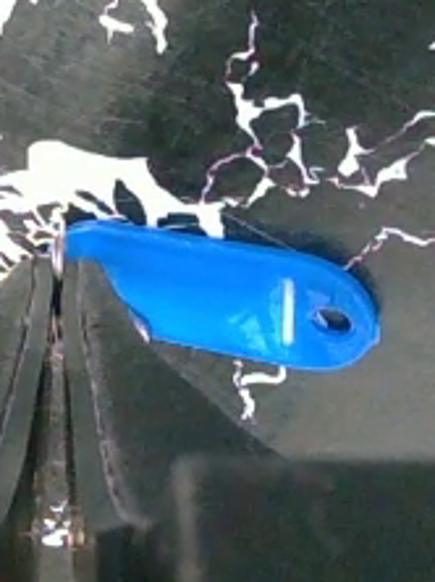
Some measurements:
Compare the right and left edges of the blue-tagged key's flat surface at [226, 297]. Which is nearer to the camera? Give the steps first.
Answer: Normal (right, down, forward): x=-0.24, y=0.59, z=-0.77
Result: The right edge.
